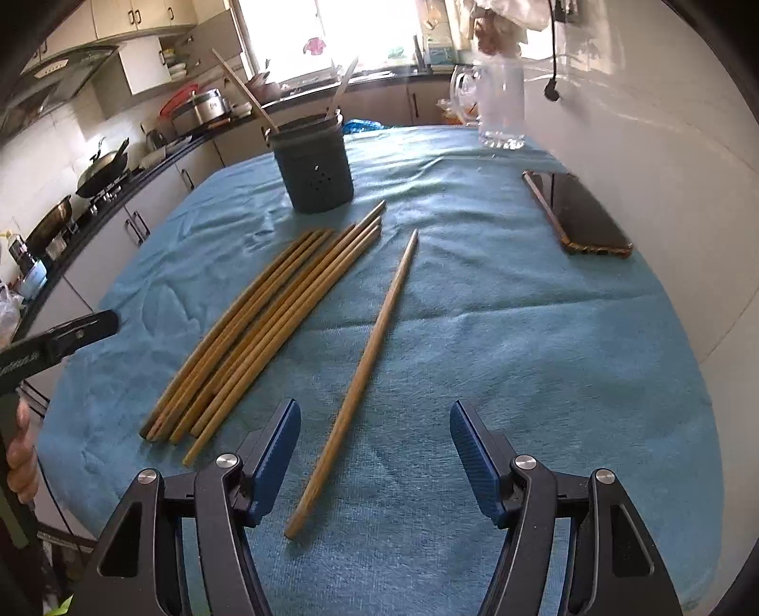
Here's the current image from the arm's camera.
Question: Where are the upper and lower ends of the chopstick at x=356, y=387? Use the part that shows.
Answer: x=418, y=230 and x=293, y=540

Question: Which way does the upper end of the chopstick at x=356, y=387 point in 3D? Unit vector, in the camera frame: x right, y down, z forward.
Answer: [0.30, -0.73, 0.62]

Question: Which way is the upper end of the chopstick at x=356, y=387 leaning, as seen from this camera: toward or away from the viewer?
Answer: away from the viewer

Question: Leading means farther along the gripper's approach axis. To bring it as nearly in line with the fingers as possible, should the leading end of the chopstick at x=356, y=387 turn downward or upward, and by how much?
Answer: turn it 39° downward

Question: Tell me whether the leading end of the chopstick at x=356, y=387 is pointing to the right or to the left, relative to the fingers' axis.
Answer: to the right

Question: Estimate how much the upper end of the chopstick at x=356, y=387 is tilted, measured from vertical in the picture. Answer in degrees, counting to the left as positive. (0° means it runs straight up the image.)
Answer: -22

